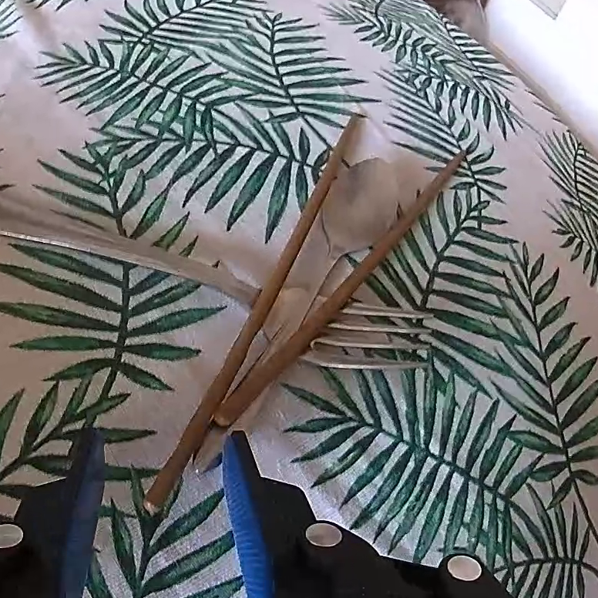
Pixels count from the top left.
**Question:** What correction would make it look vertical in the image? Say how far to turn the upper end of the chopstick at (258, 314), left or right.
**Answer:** Turn it left by 28 deg.

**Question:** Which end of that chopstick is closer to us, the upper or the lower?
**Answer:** Lower.

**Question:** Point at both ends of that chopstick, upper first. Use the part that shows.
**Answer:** (357, 113) and (148, 511)

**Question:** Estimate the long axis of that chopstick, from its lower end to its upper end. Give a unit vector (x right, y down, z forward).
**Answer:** x=0.36, y=-0.74, z=0.57

